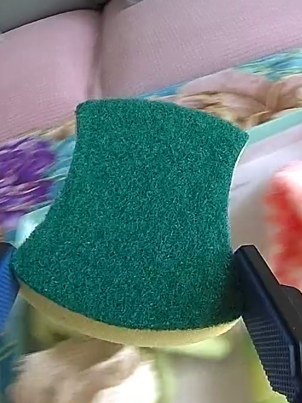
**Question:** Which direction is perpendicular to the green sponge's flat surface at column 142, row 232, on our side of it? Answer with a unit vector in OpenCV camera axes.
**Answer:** x=0.07, y=-0.49, z=-0.87

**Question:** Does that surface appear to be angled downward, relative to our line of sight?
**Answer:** No.

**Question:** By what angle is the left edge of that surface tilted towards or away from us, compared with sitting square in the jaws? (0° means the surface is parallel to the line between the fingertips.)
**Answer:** 0 degrees.

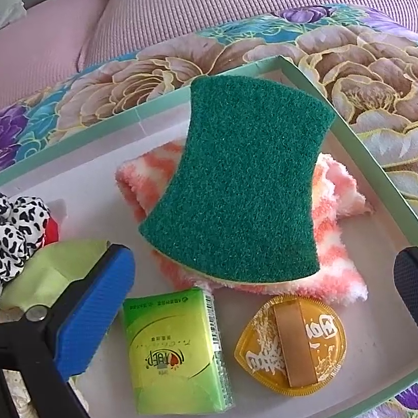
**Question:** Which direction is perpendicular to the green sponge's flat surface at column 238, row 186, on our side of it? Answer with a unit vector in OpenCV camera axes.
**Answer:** x=-0.03, y=-0.26, z=-0.97

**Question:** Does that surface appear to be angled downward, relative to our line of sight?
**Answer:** No.

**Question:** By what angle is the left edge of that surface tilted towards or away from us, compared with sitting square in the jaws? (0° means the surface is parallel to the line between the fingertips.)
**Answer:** 7 degrees towards.

